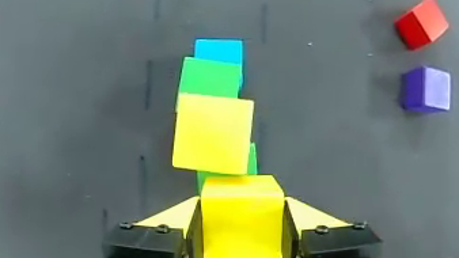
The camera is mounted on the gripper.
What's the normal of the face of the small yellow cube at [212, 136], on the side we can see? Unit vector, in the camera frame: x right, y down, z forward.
(0.02, 0.00, -1.00)
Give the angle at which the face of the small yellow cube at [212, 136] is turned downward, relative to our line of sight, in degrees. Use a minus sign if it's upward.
2
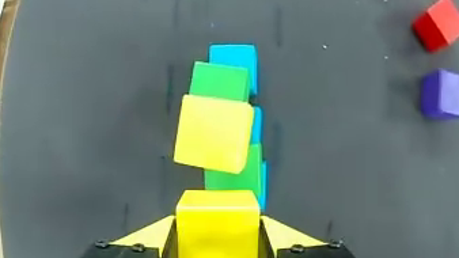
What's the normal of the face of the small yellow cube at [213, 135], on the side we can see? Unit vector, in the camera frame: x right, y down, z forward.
(-0.12, -0.02, -0.99)
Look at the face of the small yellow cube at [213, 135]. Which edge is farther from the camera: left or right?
the left edge
